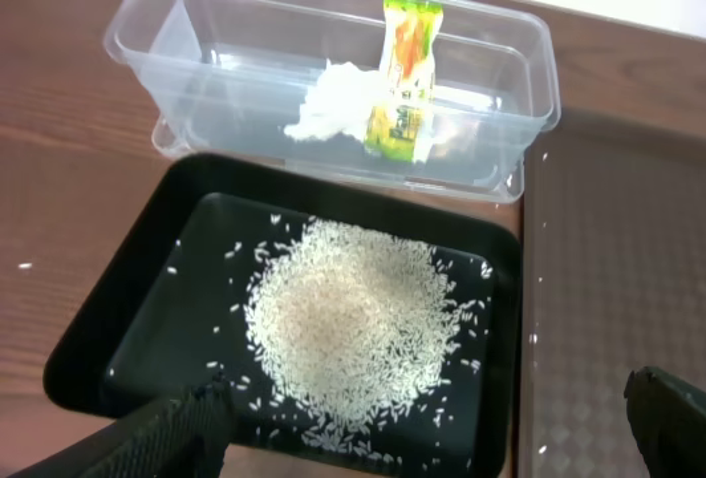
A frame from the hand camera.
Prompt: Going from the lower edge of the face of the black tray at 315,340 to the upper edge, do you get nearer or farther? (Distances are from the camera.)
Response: Farther.

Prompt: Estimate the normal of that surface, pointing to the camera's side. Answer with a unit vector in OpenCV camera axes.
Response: (0.01, -0.47, -0.88)

